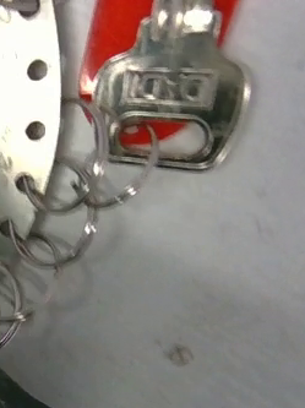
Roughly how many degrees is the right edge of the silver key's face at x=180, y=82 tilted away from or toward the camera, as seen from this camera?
toward by 8 deg
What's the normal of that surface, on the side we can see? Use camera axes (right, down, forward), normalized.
(-0.17, 0.31, -0.94)
